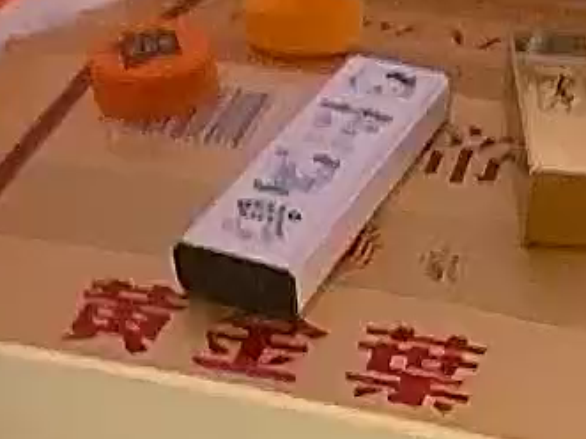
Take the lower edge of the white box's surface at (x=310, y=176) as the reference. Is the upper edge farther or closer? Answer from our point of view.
farther
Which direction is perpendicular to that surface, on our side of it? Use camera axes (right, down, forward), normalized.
[-0.05, -0.79, -0.61]
